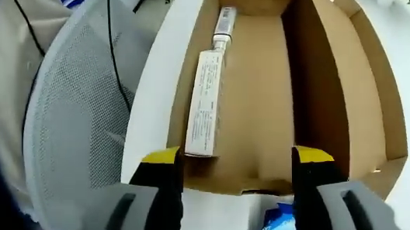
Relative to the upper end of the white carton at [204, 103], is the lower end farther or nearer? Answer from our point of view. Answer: Nearer
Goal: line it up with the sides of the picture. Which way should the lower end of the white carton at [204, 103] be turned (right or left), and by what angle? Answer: Turn it 7° right
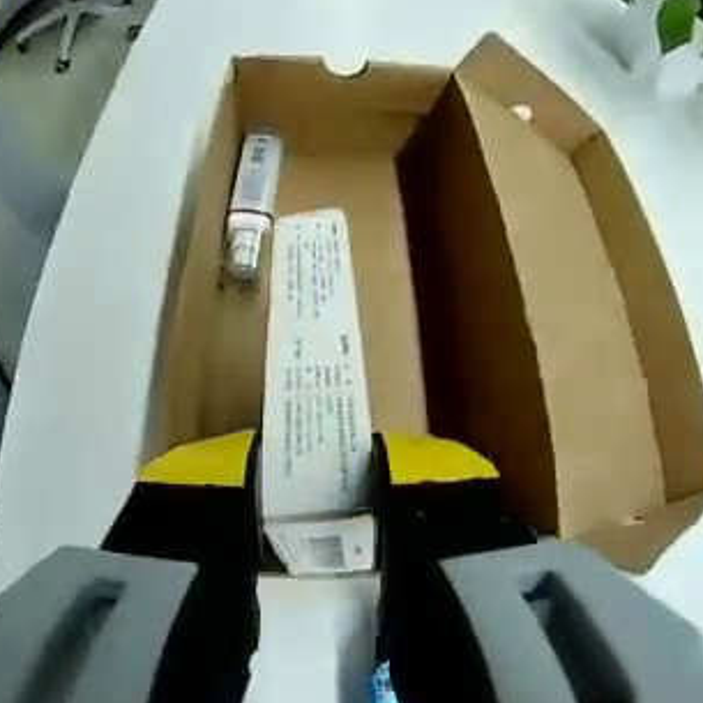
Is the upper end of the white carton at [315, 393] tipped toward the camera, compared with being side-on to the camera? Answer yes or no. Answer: No
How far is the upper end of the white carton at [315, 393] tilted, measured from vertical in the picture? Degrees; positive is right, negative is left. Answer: 1
